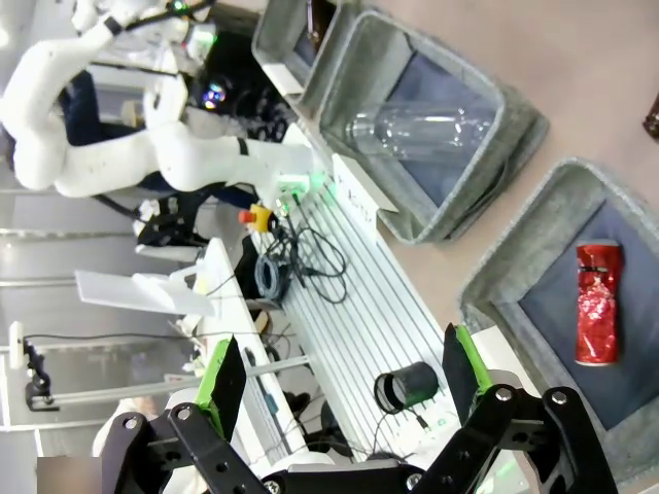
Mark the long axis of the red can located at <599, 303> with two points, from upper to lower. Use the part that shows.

<598, 240> and <595, 365>

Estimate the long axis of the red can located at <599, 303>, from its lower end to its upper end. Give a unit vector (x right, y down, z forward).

x=0.01, y=-1.00, z=0.09

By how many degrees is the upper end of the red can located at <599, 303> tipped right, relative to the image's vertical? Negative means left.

1

